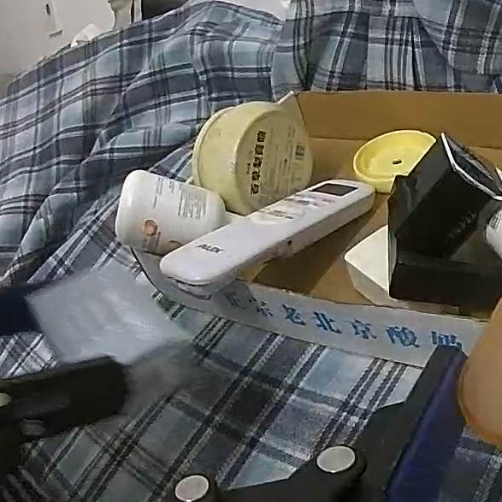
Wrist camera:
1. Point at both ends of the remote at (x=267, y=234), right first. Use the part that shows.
(x=372, y=189) and (x=166, y=283)
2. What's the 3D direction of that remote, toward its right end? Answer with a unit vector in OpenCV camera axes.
x=0.74, y=-0.33, z=0.59
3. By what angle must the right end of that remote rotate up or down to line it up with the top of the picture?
Turn it down by 25°
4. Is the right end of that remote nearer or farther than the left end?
Farther
